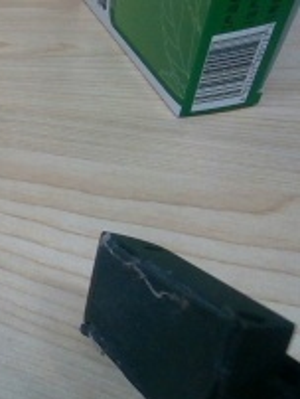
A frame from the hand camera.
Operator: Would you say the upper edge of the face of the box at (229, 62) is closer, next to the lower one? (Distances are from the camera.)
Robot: yes
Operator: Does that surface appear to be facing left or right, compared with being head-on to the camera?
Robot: right
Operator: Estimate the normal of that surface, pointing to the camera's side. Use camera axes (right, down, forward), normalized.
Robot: (0.33, 0.68, -0.66)
